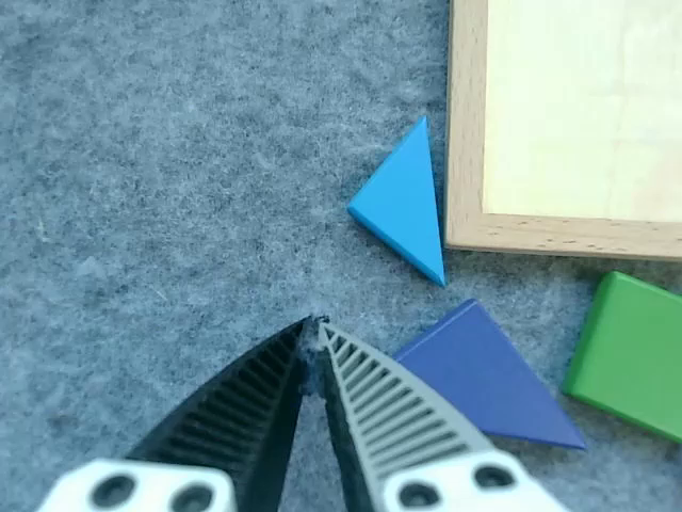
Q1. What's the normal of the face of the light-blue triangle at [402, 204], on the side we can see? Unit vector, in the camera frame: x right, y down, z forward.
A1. (-0.09, -0.14, -0.99)

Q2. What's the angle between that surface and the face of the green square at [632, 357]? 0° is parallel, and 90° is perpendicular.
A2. 3°.

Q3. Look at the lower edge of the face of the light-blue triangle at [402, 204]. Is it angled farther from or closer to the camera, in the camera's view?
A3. Closer.

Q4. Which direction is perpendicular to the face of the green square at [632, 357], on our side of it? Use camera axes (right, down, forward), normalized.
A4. (-0.13, -0.18, -0.98)

